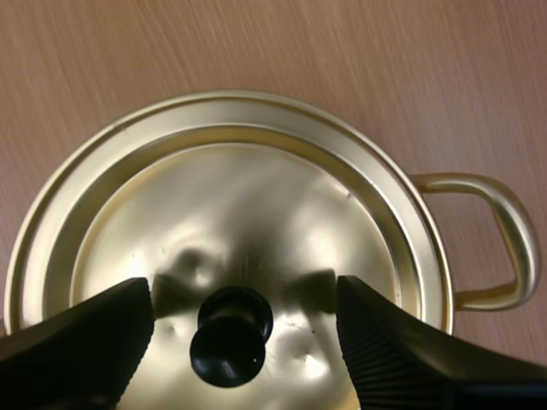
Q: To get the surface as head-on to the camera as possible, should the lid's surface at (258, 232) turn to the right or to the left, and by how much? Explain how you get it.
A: Normal (right, down, forward): [-0.03, -0.01, -1.00]
Result: turn it to the right by 4°
